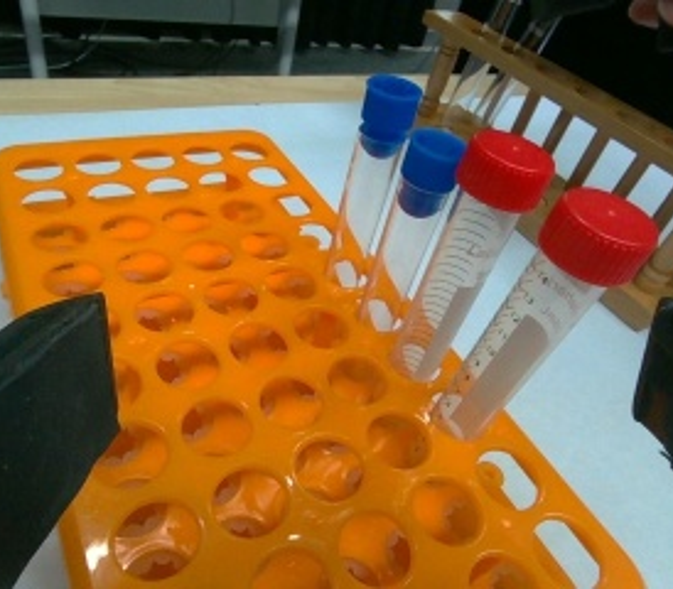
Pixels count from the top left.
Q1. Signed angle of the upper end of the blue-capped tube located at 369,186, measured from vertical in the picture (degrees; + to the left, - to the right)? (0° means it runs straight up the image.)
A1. -15

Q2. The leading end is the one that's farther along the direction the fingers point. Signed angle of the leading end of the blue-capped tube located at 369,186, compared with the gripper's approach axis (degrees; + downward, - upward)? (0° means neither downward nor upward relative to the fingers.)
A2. 60

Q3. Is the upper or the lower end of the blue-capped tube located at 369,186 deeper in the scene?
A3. The lower end

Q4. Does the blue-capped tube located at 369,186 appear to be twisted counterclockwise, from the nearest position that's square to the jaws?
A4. No

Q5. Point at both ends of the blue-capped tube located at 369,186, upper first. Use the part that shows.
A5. 398,77 and 342,287

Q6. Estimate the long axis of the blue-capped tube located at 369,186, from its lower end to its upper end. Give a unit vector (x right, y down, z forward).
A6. x=0.18, y=-0.67, z=-0.72

